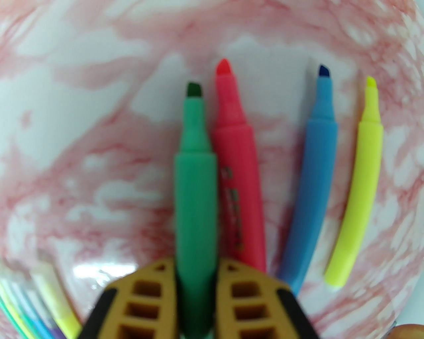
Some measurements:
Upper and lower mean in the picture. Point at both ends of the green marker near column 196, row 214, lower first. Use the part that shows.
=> column 197, row 338 and column 196, row 82
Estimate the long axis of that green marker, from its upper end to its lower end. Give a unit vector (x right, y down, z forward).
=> (0.01, 1.00, 0.01)
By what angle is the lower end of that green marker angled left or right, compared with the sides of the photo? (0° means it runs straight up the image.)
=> 0 deg.
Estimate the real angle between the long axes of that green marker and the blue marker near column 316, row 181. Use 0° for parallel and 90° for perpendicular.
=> 10 deg.
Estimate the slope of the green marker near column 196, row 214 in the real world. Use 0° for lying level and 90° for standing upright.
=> 9 deg.
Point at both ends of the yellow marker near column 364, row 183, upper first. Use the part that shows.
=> column 370, row 76 and column 331, row 286
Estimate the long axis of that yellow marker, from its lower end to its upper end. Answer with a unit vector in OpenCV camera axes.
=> (0.12, -0.98, -0.13)
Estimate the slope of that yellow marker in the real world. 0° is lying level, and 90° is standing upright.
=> 2 deg.
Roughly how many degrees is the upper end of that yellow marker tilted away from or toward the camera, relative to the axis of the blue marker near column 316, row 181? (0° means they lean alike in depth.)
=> 0 deg.
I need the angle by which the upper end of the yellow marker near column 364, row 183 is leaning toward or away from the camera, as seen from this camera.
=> Toward by 6 deg.
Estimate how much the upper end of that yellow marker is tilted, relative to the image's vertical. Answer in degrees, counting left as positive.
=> -11
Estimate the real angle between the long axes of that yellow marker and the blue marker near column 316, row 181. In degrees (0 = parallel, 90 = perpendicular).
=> 0 deg.
